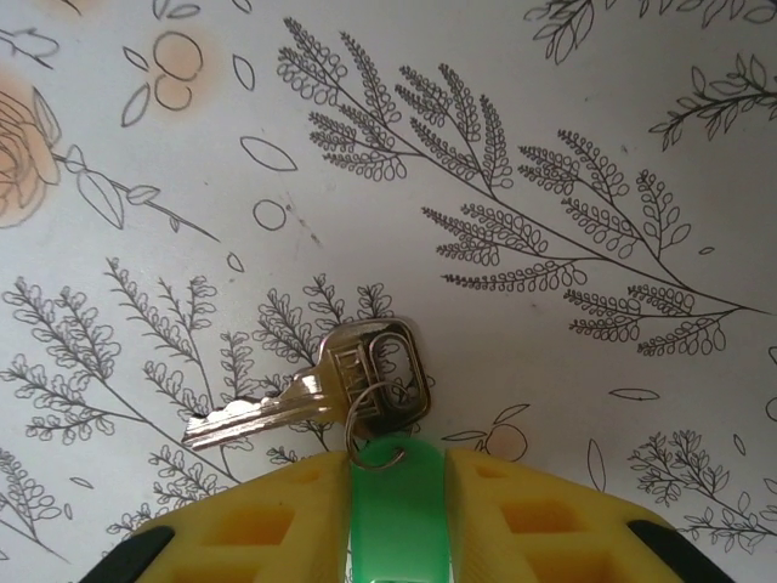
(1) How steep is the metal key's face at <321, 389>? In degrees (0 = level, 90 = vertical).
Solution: 0 degrees
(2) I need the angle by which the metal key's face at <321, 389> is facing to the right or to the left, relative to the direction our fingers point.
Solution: right by 1 degree
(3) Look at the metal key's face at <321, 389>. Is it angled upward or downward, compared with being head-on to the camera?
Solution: down
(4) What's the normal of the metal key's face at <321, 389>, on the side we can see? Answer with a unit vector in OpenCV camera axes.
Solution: [0.02, 0.20, -0.98]
